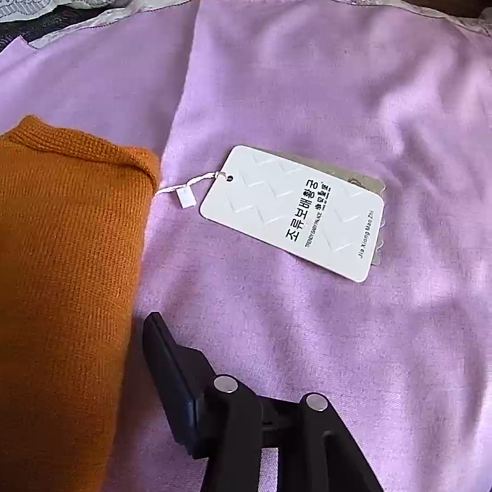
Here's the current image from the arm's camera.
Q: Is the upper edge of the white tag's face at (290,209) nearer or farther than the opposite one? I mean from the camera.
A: farther
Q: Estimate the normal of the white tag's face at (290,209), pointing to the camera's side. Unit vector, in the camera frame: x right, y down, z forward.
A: [-0.04, -0.50, -0.87]
